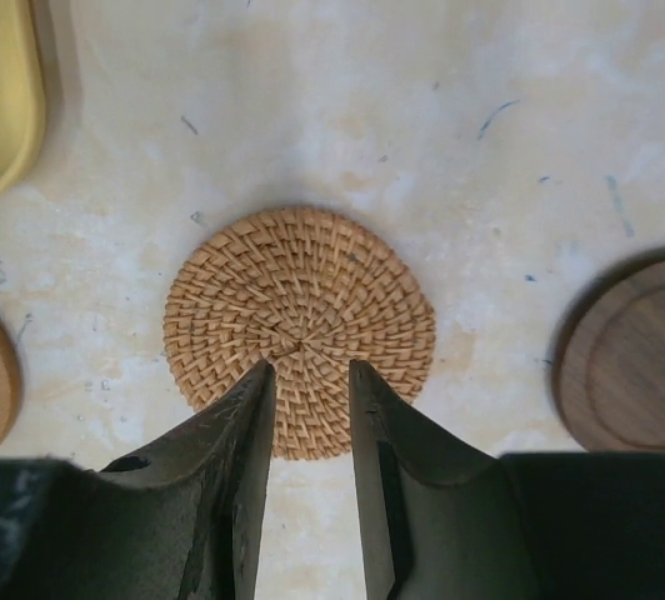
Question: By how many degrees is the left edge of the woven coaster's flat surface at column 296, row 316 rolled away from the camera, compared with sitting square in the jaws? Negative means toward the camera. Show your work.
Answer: Normal (right, down, forward): x=0.01, y=0.27, z=-0.96
Line between the fingertips: x=1.00, y=0.01, z=0.03
Result: 1

